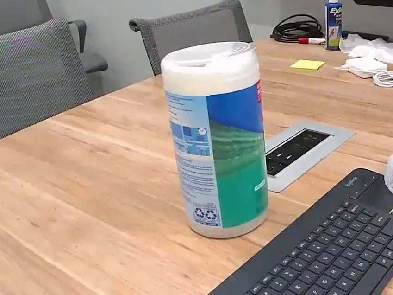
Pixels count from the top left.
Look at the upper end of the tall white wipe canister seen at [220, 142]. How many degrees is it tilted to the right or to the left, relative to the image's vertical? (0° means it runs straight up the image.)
Left by 6°
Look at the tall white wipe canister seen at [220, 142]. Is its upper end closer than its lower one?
Yes
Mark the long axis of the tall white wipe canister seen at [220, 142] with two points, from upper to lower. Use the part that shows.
[209, 43] and [231, 237]
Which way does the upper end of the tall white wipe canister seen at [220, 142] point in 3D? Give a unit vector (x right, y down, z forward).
x=-0.12, y=-0.91, z=-0.40
